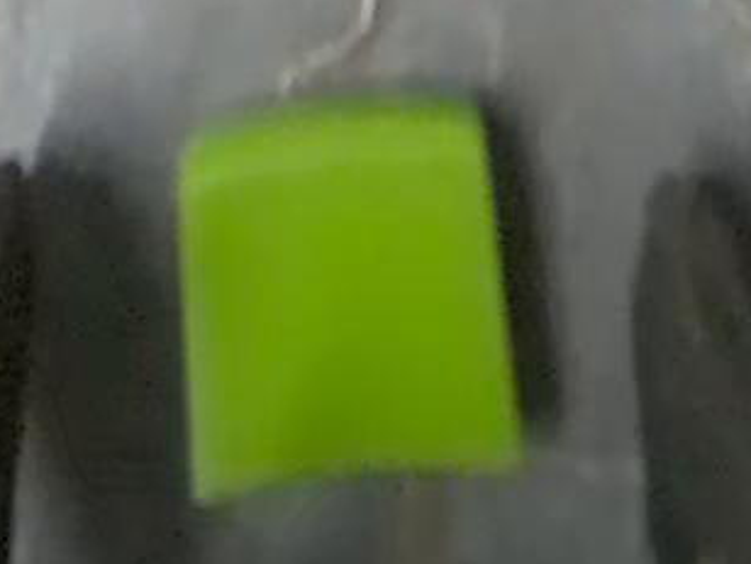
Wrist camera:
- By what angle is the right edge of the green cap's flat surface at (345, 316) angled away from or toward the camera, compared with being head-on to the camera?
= Toward the camera by 4°.
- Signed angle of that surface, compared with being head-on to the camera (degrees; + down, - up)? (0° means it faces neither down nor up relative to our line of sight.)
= 20
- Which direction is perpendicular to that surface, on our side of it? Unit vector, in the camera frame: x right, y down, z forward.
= x=-0.05, y=0.33, z=-0.94
